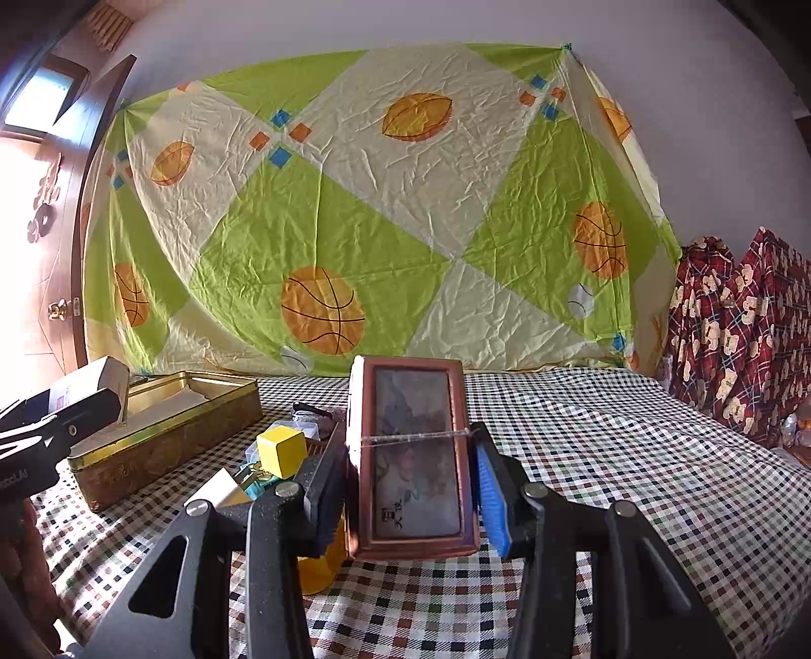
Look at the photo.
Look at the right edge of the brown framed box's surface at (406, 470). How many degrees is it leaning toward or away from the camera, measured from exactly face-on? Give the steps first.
Normal (right, down, forward): x=0.05, y=-0.53, z=-0.85
Result: away from the camera by 3°

